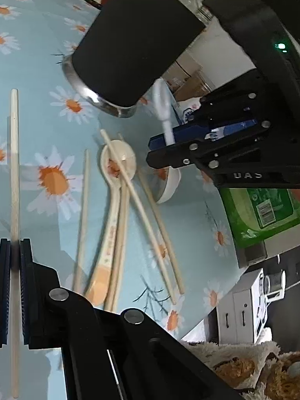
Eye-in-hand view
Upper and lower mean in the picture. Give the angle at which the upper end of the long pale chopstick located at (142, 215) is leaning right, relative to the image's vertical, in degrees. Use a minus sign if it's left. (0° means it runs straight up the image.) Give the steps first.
Ends: upper (101, 129); lower (173, 304)
Result: -23
